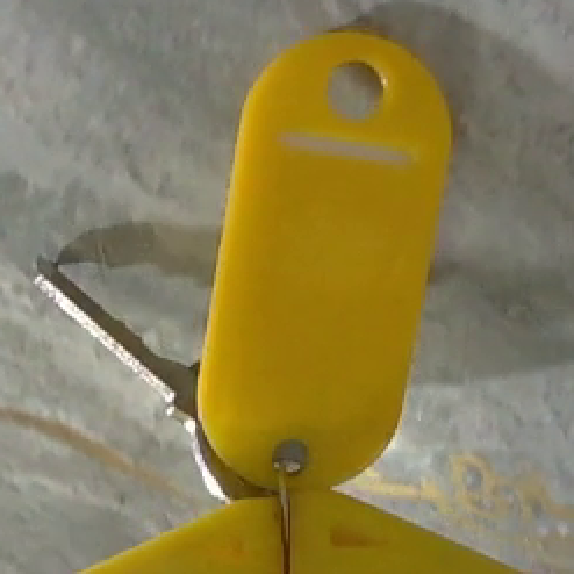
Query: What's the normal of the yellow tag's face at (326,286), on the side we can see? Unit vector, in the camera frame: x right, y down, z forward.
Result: x=0.10, y=0.24, z=-0.97
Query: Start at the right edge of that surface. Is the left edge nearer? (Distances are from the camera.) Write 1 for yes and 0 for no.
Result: 1
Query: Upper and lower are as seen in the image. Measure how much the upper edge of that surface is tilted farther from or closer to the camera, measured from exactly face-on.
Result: 14° closer to the camera
